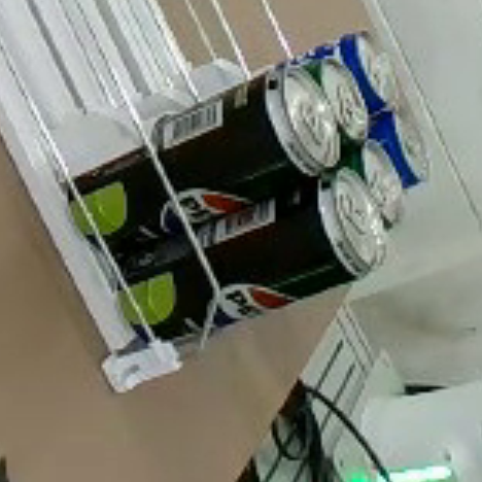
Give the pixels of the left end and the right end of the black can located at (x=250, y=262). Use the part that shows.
(x=119, y=307) and (x=380, y=216)

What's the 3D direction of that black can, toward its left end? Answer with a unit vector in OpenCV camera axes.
[-0.85, 0.31, 0.42]

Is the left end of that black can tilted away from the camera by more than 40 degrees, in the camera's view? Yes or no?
no

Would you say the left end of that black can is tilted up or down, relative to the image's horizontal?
down

